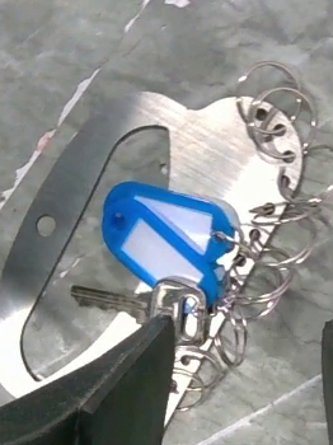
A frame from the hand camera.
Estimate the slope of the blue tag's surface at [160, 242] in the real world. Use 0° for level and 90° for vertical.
10 deg.
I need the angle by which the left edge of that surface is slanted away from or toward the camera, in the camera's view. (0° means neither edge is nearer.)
Away by 20 deg.
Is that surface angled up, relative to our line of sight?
No.
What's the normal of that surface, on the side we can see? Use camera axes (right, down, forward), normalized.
[-0.33, 0.13, -0.93]
